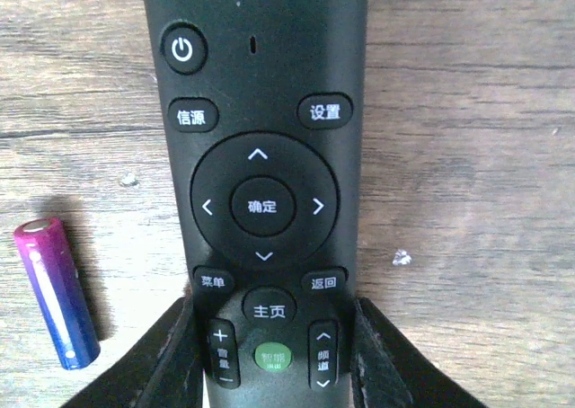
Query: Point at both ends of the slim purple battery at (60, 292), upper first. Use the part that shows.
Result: (37, 219) and (83, 367)
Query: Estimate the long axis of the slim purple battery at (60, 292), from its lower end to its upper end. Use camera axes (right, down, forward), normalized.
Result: x=-0.02, y=-0.92, z=-0.38
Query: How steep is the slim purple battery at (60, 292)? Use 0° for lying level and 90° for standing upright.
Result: 1 degree
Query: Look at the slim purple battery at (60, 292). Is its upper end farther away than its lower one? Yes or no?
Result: No
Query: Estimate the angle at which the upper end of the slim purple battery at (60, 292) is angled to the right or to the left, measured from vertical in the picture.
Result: Left by 17 degrees
